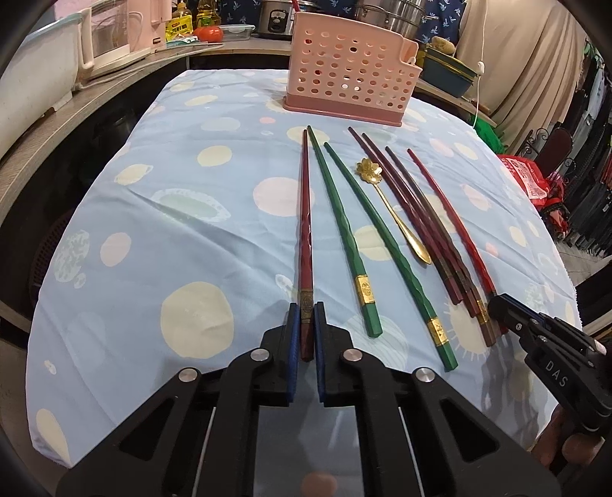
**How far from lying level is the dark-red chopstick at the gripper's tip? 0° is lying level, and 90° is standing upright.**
1°

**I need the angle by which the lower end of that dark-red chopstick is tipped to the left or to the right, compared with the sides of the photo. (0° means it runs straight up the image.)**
0°

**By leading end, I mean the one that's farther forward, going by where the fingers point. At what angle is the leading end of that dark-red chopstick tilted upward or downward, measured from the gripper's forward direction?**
Up by 39°

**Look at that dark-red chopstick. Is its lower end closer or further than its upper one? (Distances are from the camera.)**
Closer

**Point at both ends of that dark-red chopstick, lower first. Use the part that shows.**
(x=306, y=361) and (x=304, y=130)

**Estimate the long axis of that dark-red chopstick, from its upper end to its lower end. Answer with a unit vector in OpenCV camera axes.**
(0.01, 0.81, -0.58)

